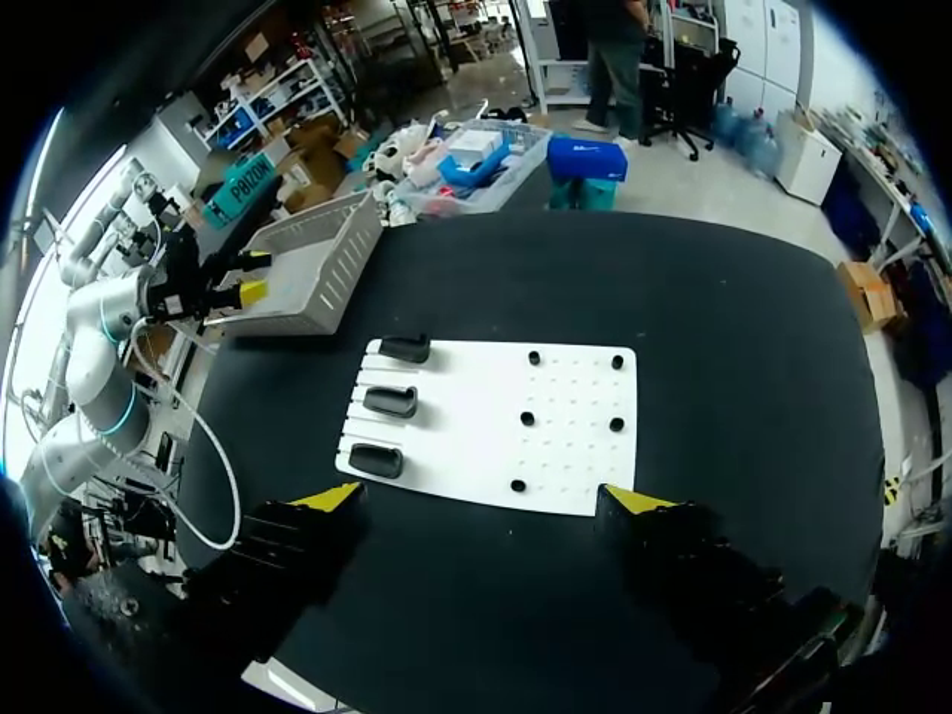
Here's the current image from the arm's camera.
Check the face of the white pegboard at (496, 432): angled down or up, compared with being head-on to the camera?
up
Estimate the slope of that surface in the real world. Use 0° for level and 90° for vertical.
0 deg
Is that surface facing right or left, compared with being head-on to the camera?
left
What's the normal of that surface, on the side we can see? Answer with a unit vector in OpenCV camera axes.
x=-0.26, y=-0.44, z=-0.86
